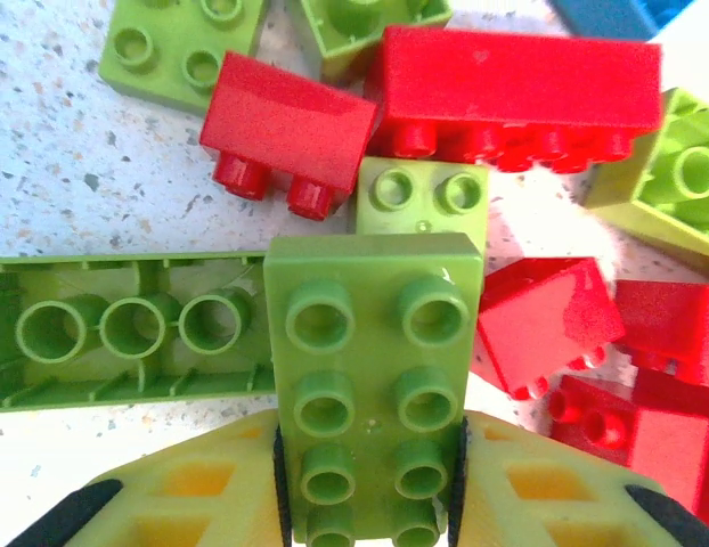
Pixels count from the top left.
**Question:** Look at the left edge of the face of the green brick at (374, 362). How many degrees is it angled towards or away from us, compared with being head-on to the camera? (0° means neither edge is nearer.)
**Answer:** towards us by 7 degrees

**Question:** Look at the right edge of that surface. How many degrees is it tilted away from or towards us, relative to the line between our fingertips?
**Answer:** away from us by 6 degrees

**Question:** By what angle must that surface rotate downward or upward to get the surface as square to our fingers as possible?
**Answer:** turn it downward by 5 degrees

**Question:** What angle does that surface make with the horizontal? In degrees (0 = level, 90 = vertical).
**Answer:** 21 degrees

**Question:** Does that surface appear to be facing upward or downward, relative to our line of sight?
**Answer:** downward

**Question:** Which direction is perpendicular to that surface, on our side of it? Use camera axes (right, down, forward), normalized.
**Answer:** [0.06, 0.38, -0.92]

